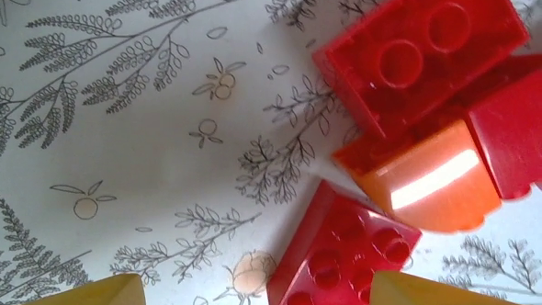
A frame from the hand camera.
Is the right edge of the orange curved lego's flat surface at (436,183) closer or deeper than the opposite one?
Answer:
Deeper.
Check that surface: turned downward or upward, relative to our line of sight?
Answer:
Downward.
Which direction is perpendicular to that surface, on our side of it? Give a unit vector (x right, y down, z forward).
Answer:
(0.10, 0.21, -0.97)
